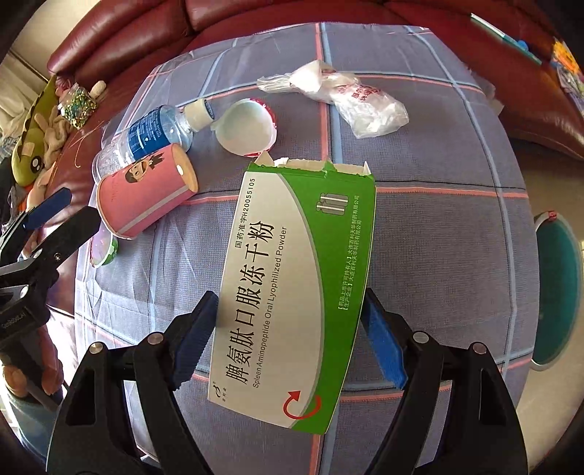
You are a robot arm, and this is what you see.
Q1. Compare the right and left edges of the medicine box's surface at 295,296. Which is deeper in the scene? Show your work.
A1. Normal (right, down, forward): [-0.17, -0.17, -0.97]
Result: the left edge

